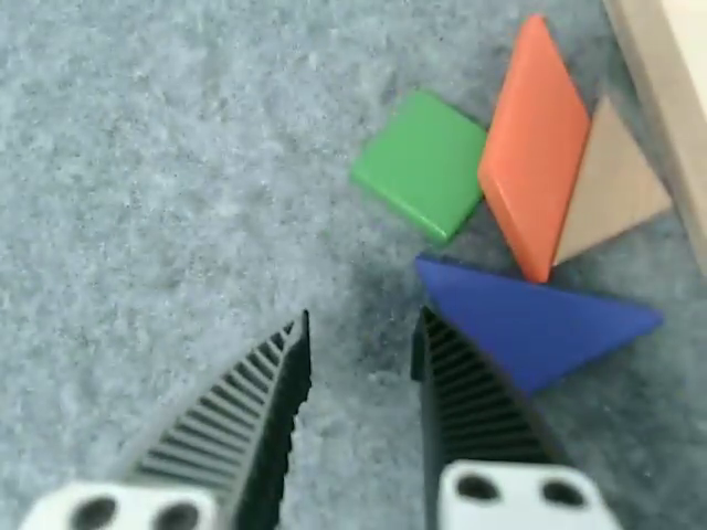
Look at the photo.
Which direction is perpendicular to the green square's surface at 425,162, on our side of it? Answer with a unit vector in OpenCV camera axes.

(-0.15, -0.18, -0.97)

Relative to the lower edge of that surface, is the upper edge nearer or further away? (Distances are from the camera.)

further away

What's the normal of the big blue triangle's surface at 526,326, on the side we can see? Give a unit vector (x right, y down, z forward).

(-0.25, -0.13, -0.96)

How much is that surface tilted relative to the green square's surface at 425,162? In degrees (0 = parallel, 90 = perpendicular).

6°

